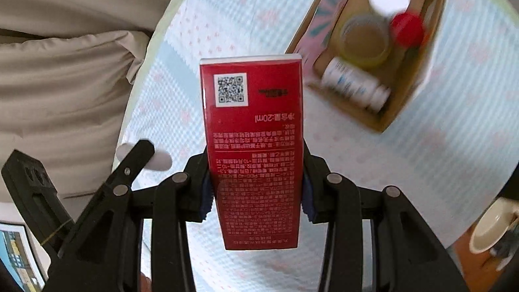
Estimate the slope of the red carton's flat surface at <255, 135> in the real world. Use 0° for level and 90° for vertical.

33°

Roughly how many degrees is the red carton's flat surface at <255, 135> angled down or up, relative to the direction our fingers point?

9° up

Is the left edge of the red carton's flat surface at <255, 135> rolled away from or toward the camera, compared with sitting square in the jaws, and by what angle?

2° away

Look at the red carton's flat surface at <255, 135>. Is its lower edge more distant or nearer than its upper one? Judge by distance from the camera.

more distant

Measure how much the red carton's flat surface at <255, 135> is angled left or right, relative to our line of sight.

2° left

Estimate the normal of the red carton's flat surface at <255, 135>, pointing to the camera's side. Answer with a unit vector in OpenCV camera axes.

[-0.01, 0.38, -0.93]

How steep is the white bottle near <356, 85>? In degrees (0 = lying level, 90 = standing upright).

3°

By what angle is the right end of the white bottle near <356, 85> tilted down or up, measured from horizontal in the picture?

33° down

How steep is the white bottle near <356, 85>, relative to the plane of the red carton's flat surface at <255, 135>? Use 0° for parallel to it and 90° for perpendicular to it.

28°

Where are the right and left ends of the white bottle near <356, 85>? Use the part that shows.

<384, 104> and <326, 67>

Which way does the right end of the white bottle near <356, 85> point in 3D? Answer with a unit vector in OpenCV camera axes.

[0.74, 0.63, -0.26]

